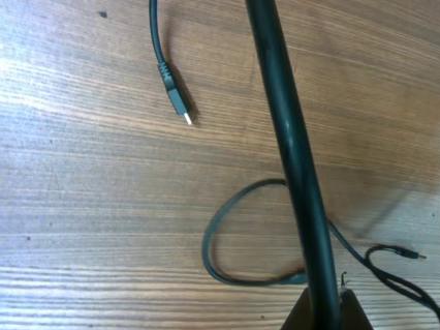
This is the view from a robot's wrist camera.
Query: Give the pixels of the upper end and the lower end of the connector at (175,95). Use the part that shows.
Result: (160,63) and (190,125)
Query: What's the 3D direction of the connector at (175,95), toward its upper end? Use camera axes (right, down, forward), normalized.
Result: x=-0.40, y=-0.90, z=-0.17
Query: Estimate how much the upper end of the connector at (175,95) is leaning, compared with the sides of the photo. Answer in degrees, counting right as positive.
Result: -26
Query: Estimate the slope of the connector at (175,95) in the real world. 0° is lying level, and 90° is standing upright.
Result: 1 degree
